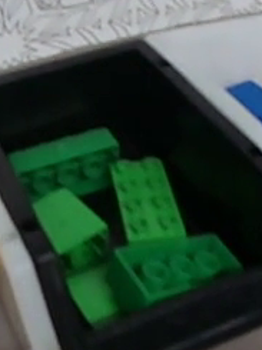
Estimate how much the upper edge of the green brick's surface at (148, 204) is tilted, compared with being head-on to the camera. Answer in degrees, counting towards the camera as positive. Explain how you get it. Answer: Normal (right, down, forward): (-0.01, -0.73, -0.69)
Result: -44
